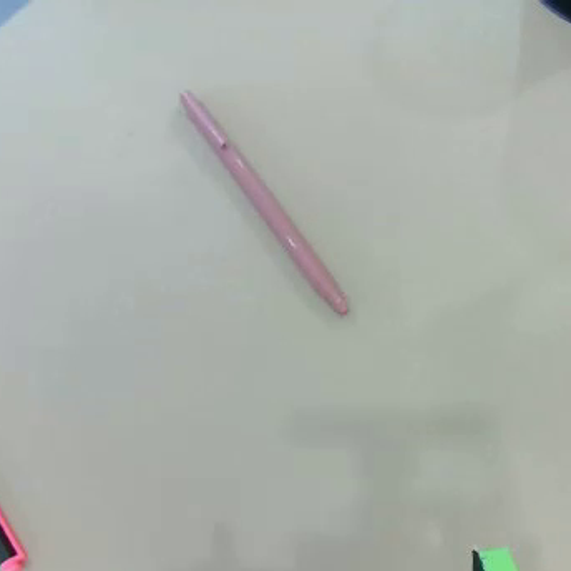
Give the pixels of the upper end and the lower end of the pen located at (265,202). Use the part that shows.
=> (181,93) and (345,313)
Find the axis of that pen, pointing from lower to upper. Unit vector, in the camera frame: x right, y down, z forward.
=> [-0.54, -0.78, 0.33]
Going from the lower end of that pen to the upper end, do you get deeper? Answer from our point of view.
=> yep
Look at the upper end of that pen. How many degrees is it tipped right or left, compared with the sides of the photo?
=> 37 degrees left
